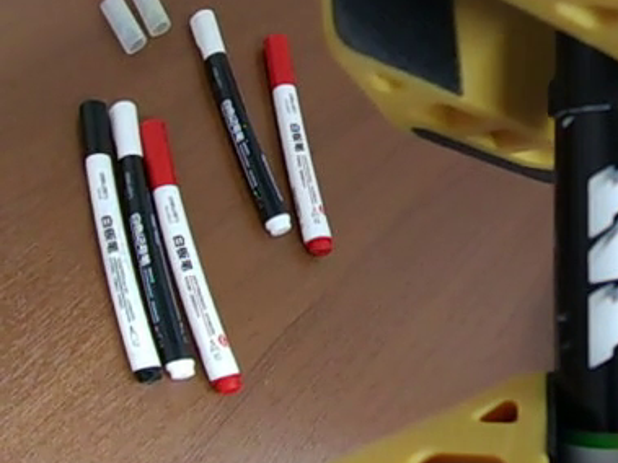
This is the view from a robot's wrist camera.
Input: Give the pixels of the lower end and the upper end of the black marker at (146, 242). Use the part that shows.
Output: (184, 379) and (122, 101)
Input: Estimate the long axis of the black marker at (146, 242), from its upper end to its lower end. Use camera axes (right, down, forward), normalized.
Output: (0.28, 0.92, -0.29)
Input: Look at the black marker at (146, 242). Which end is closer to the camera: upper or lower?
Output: the lower end
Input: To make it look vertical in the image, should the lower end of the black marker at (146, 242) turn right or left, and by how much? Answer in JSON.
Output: {"turn": "left", "degrees": 13}
